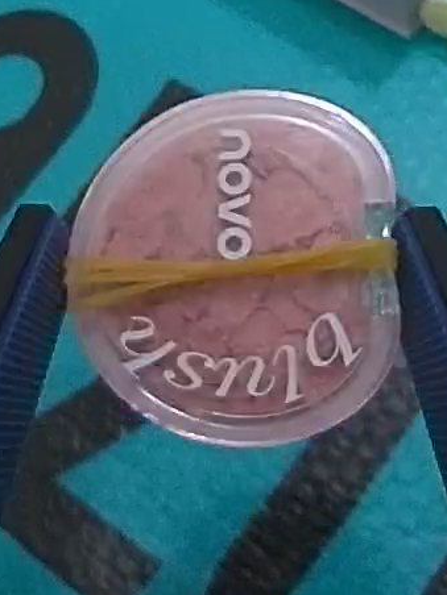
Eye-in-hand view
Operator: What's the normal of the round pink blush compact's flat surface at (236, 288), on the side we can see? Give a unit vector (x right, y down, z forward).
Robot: x=-0.16, y=-0.15, z=-0.98
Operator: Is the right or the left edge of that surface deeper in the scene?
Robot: the left edge
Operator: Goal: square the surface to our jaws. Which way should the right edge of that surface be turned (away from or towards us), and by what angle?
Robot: turn it 9 deg away from us
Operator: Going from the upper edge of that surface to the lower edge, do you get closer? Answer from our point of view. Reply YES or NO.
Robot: YES
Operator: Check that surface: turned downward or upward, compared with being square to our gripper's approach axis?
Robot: upward
